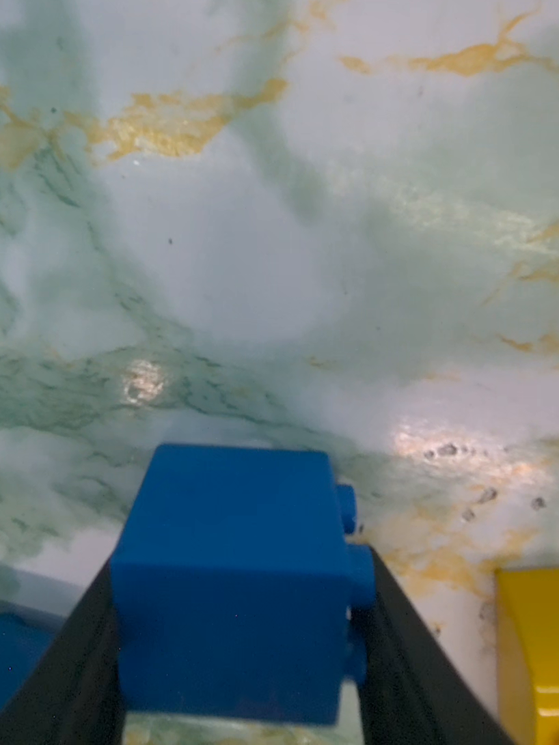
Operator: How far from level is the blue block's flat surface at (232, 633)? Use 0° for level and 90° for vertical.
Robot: 4°.
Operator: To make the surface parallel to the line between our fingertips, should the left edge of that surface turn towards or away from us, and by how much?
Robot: Turn it towards us by 4°.
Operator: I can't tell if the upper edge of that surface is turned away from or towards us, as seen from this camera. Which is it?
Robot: Towards us.
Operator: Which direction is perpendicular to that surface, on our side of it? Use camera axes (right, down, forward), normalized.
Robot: x=0.03, y=0.33, z=-0.94
